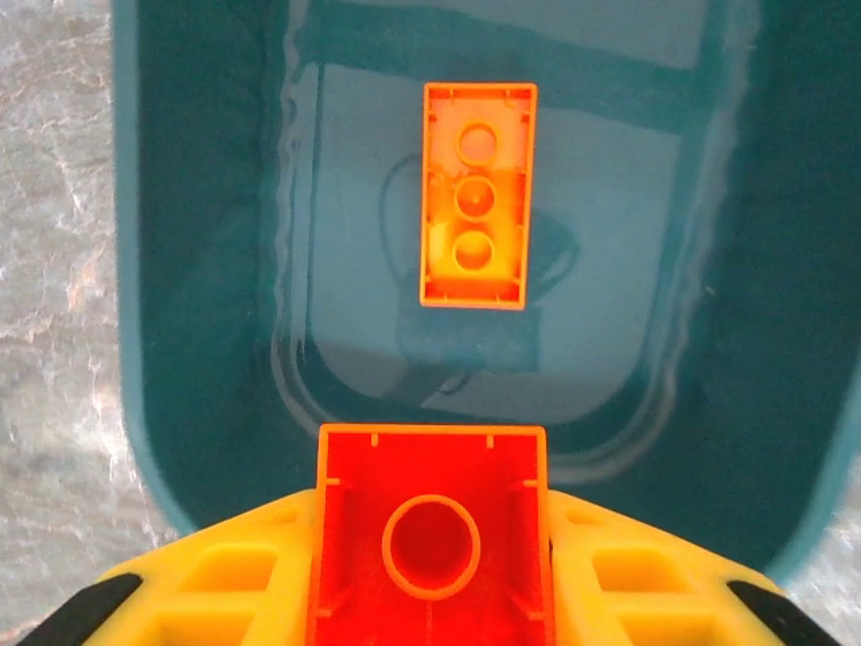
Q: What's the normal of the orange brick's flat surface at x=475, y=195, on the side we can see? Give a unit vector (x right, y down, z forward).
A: (-0.12, 0.21, -0.97)
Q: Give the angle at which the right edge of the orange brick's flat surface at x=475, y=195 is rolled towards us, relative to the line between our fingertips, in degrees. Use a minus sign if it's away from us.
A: 6
